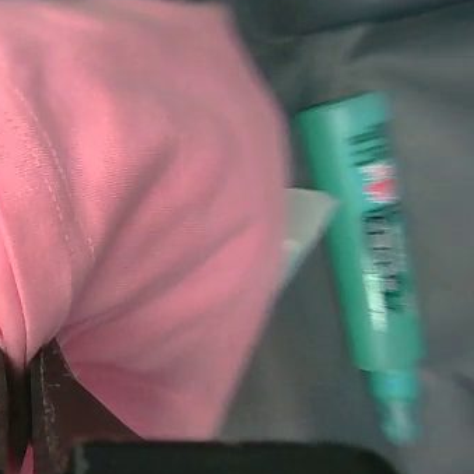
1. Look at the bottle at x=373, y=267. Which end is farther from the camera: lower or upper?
lower
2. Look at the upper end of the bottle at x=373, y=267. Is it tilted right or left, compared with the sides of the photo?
left
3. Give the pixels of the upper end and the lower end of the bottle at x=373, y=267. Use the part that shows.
x=342, y=98 and x=405, y=443
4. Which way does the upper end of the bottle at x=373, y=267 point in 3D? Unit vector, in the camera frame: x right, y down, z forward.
x=-0.22, y=-0.94, z=-0.25
